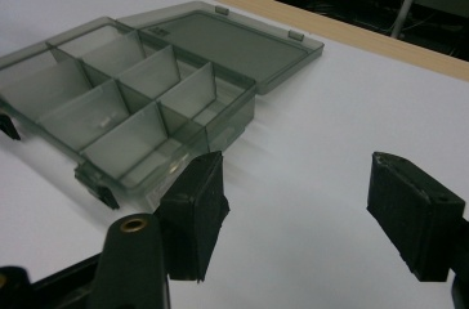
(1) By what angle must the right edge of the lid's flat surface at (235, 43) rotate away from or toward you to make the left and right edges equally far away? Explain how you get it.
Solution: Normal (right, down, forward): x=-0.06, y=-0.62, z=-0.78
Result: turn it 4 degrees away from me
